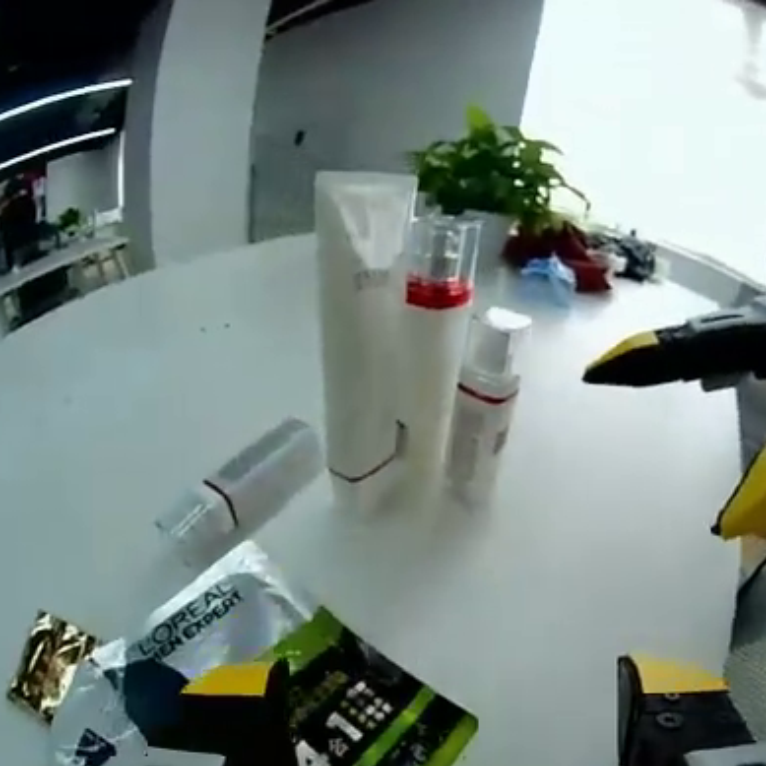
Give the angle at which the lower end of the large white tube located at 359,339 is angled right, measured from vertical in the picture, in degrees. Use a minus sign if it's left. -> 0
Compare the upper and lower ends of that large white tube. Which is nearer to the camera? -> upper
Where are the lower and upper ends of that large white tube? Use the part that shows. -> 363,511 and 366,171
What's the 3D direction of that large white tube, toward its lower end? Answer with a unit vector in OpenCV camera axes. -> x=-0.02, y=0.88, z=0.47
